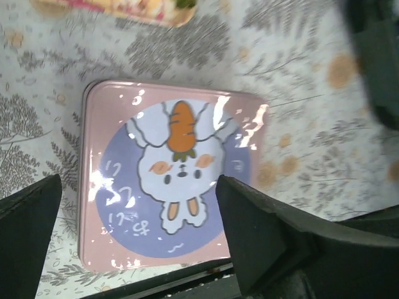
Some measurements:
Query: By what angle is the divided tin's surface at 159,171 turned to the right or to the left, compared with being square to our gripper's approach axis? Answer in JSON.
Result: {"direction": "right", "degrees": 21}
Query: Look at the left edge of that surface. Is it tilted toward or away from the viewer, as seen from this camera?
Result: toward
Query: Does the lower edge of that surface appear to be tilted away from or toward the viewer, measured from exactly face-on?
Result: away
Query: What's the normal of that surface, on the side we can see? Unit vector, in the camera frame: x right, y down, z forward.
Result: [0.48, 0.25, -0.84]
